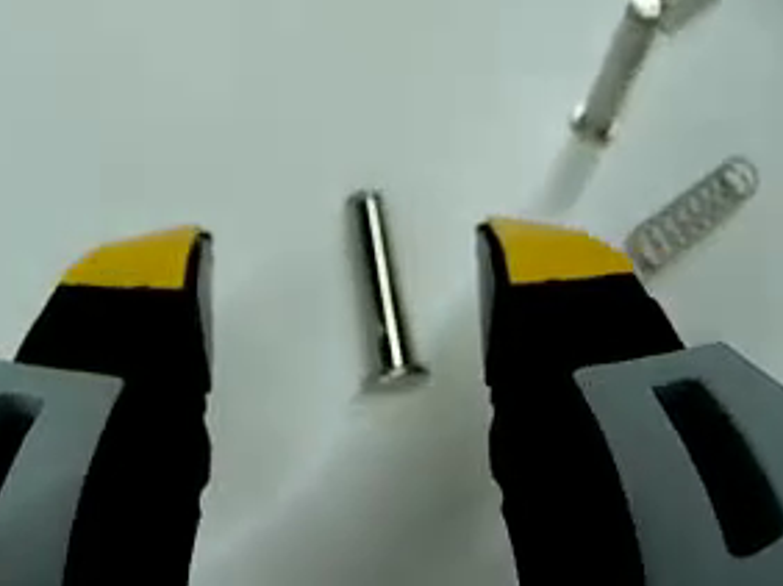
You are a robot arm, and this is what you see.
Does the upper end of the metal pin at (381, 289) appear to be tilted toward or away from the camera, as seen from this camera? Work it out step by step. Ends: upper (364, 191); lower (398, 385)
Axis, lower to upper (right, down, forward): x=-0.17, y=-0.93, z=0.34
Result: Away from the camera
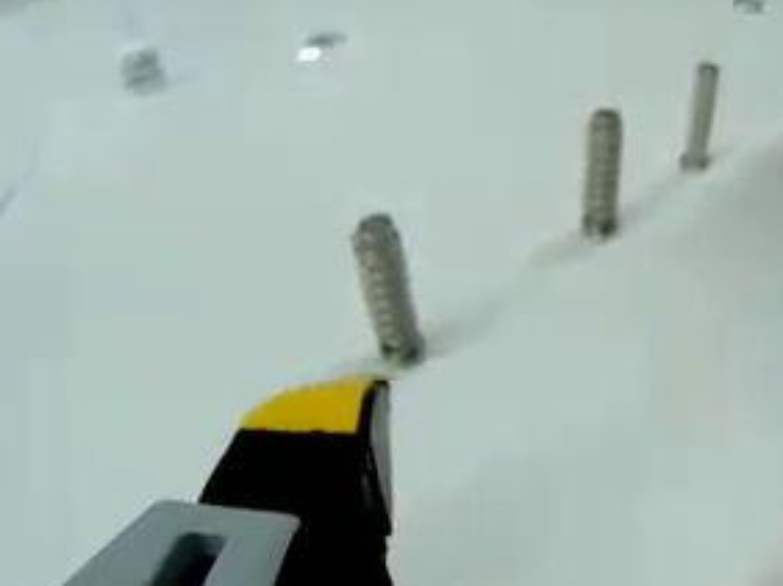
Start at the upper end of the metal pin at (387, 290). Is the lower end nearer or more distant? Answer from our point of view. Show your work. Ends: lower (406, 363); upper (371, 215)
Axis, upper to lower (right, down, forward): x=0.16, y=0.73, z=0.67
Result: More distant
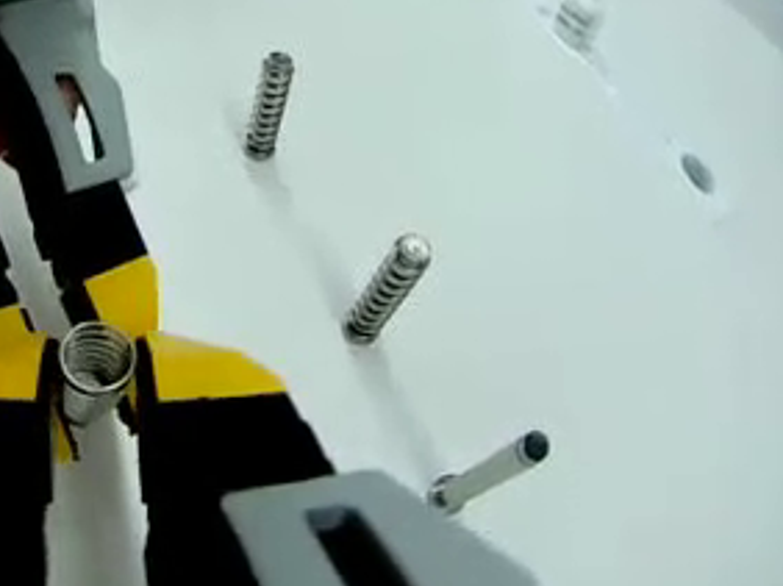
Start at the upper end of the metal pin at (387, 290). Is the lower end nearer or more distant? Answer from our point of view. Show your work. Ends: lower (349, 341); upper (422, 238)
Axis, upper to lower (right, down, forward): x=-0.38, y=0.53, z=0.76
Result: More distant
